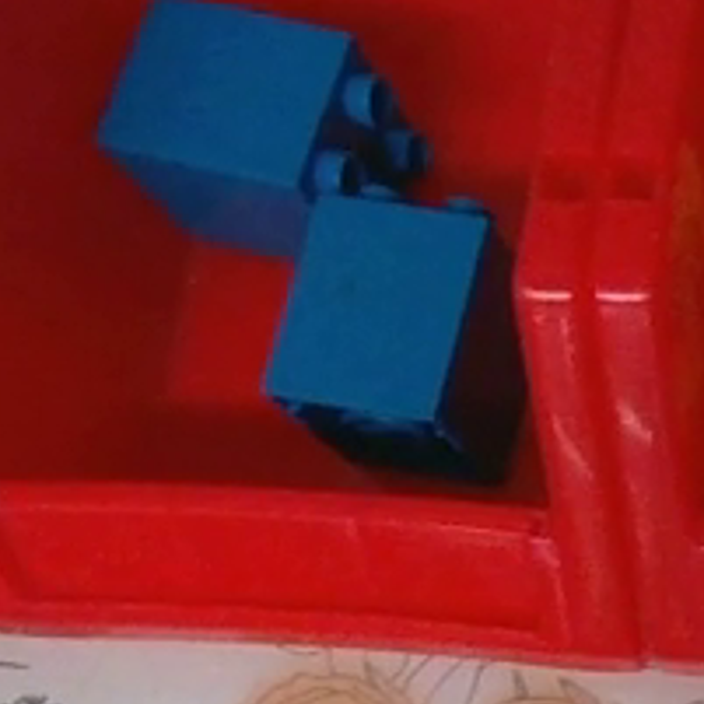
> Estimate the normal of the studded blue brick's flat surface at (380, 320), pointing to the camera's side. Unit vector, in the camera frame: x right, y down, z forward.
(-0.42, -0.42, -0.80)
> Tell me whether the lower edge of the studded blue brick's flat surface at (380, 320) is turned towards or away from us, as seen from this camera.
towards
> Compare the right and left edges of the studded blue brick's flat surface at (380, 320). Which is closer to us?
right
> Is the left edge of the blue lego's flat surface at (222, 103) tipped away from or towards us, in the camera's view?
away
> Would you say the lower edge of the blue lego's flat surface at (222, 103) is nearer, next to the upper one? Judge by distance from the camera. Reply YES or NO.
YES
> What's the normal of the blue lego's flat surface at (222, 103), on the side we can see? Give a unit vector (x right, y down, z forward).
(-0.40, -0.41, -0.82)
